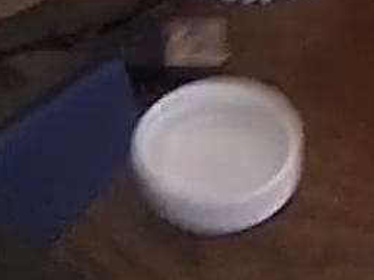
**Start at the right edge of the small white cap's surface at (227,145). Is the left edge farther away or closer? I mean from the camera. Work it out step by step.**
Normal (right, down, forward): x=0.19, y=-0.42, z=-0.89
Result: Closer.

